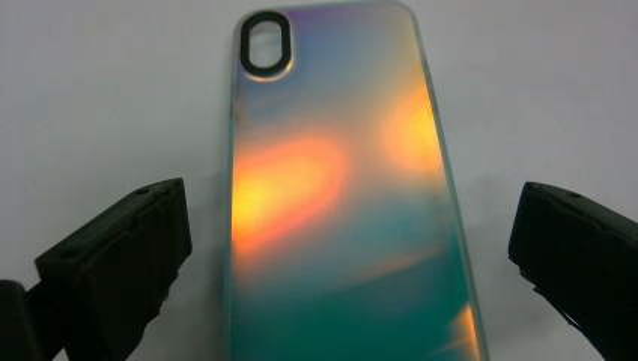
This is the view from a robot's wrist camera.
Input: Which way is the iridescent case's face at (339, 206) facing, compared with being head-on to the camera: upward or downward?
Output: Up.
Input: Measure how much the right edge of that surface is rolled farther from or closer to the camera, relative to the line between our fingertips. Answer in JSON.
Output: {"direction": "none", "degrees": 0}
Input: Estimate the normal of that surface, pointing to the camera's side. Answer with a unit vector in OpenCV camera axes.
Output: (0.00, -0.32, -0.95)
